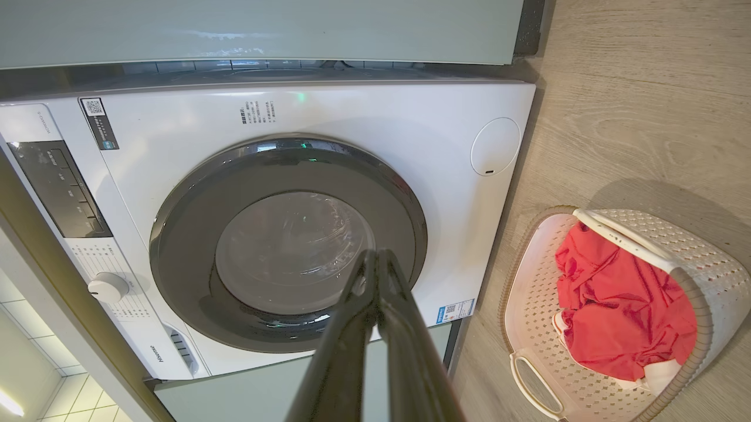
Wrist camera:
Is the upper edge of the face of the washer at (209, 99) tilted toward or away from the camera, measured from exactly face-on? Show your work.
Normal (right, down, forward): [0.26, 0.47, -0.84]
Result: toward
